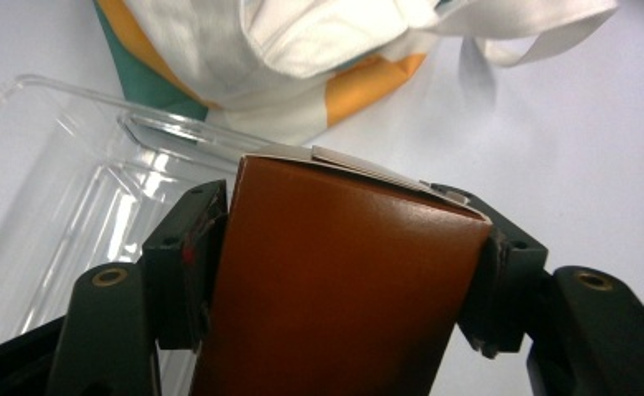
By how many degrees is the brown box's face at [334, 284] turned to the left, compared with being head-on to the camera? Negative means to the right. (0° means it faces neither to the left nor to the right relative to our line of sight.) -5
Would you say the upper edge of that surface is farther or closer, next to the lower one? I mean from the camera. Closer.
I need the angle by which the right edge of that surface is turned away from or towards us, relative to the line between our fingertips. 2° towards us.
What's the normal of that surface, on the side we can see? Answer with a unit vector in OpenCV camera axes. (0.05, 0.14, -0.99)
